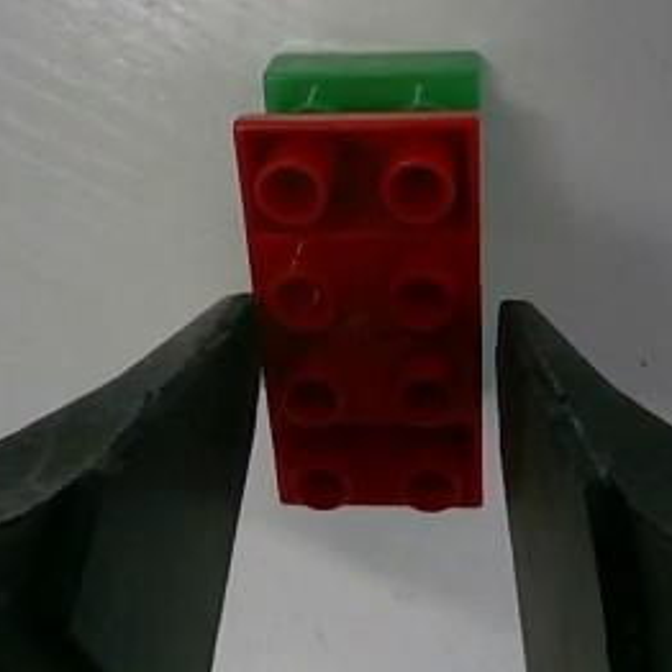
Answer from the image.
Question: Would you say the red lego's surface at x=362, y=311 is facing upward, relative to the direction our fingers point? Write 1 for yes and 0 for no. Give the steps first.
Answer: Normal (right, down, forward): [-0.10, 0.54, -0.84]
Fingers: [0.05, -0.85, 0.53]
Result: 1

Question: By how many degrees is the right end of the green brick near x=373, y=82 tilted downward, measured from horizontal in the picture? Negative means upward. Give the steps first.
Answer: Ends: right x=481, y=77; left x=264, y=87
Result: -3

